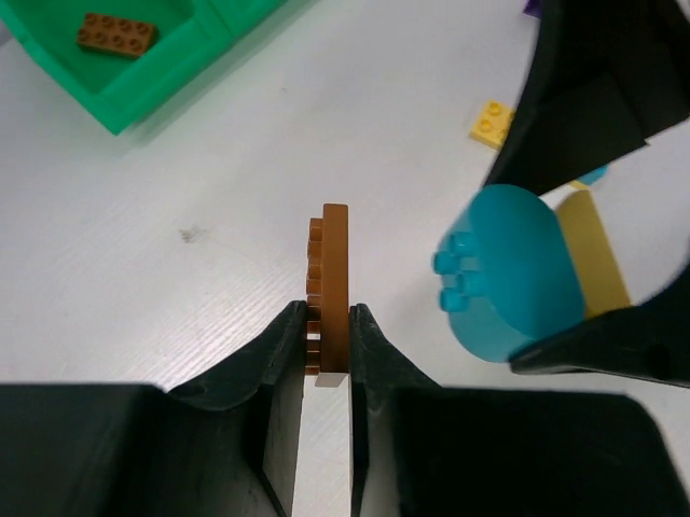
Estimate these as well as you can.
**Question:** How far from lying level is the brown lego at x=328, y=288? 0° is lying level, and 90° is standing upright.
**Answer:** 14°

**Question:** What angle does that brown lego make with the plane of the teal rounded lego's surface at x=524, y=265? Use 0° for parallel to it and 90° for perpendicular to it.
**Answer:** 1°

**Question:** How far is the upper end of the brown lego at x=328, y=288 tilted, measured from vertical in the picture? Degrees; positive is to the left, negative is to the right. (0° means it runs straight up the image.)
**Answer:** 1

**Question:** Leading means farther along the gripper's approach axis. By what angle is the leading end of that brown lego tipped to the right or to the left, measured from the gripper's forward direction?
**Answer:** To the left by 2°

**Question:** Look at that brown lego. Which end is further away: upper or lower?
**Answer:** The upper end

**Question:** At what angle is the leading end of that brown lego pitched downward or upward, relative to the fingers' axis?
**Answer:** Upward by 14°

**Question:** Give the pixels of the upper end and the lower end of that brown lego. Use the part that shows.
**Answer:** x=327, y=204 and x=329, y=374

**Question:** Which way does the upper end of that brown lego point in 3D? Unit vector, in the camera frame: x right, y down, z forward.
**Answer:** (-0.03, -0.89, 0.45)

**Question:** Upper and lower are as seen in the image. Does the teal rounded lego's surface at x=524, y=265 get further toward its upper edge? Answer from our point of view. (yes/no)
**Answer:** Yes

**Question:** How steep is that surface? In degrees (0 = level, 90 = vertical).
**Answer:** 18°

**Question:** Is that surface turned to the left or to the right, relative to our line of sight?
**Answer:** To the right

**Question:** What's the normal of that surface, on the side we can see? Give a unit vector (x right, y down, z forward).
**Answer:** (0.15, -0.44, -0.89)

